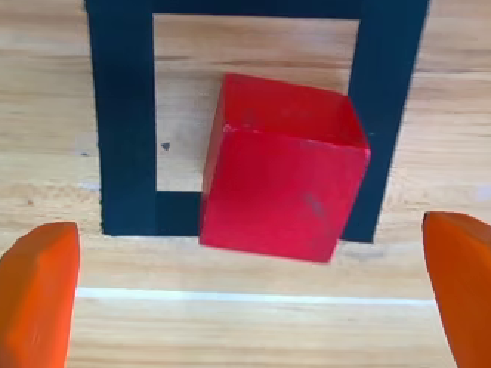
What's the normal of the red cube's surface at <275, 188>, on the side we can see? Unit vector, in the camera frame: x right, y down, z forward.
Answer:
(0.04, 0.52, -0.85)
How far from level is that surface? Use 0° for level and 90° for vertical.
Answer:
1°.
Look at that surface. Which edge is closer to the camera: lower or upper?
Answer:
Upper.
